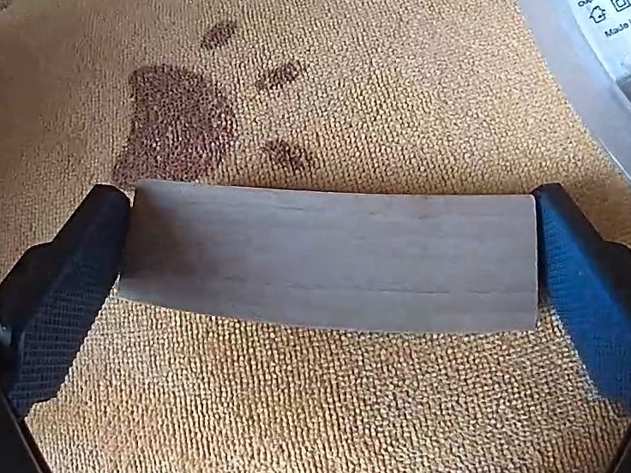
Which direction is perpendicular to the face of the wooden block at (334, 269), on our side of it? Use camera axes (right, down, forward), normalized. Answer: (-0.12, -0.03, -0.99)
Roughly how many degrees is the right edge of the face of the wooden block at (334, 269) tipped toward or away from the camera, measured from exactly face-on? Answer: toward by 5°
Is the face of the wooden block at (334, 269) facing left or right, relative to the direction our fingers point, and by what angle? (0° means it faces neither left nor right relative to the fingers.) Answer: left by 7°
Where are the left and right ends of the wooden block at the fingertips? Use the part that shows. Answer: (121, 239) and (537, 261)
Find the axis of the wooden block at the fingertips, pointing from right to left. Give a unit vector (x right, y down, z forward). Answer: (-0.99, -0.05, 0.12)
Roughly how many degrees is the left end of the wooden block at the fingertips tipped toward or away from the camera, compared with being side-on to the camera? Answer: away by 6°
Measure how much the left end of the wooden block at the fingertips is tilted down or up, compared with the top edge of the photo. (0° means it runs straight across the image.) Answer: up by 3°
